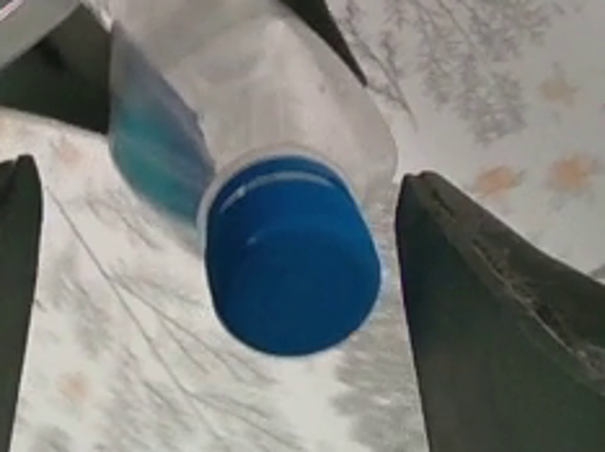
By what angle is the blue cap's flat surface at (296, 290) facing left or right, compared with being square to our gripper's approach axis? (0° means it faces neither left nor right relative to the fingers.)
right by 4°
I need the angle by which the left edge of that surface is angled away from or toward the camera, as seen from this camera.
toward by 7°
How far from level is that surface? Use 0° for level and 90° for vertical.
40°
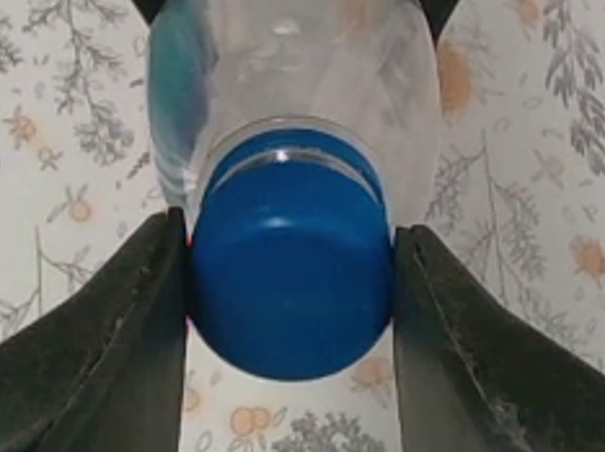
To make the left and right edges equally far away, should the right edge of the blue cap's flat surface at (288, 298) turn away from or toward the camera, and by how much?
0°
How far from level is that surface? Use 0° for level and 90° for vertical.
54°
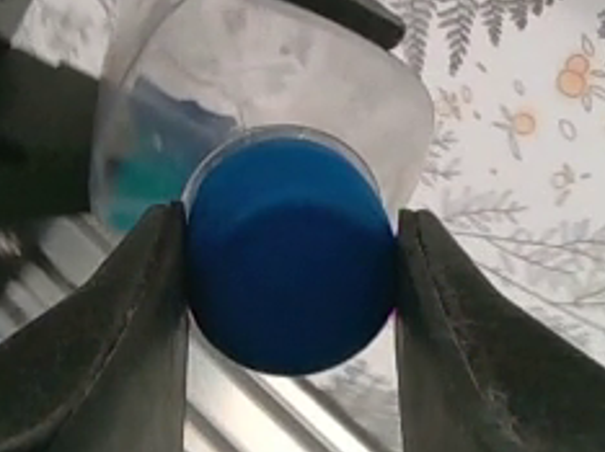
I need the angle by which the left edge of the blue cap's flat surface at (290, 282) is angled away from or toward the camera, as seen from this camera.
toward by 4°
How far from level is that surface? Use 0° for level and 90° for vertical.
40°
